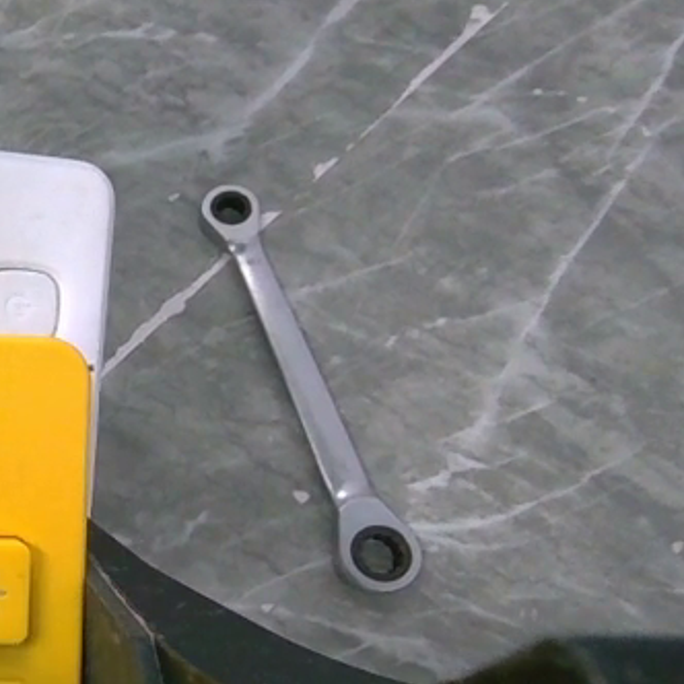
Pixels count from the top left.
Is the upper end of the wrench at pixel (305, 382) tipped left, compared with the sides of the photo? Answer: Yes
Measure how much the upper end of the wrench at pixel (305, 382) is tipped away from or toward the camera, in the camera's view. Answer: Away from the camera by 17 deg
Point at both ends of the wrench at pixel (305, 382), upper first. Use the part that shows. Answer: (220, 186) and (395, 591)
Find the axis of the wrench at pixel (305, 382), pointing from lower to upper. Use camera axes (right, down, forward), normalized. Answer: (-0.37, -0.88, 0.31)
